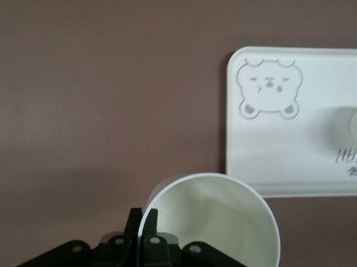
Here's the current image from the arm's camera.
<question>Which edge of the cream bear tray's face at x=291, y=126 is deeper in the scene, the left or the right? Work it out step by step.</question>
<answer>Normal (right, down, forward): x=0.16, y=0.01, z=-0.99
Result: the right edge</answer>
